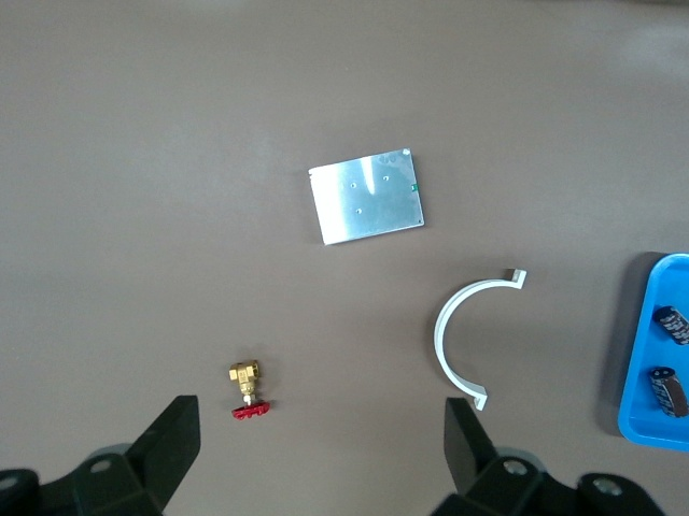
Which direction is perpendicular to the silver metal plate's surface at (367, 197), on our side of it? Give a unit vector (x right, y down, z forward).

(-0.03, 0.14, -0.99)

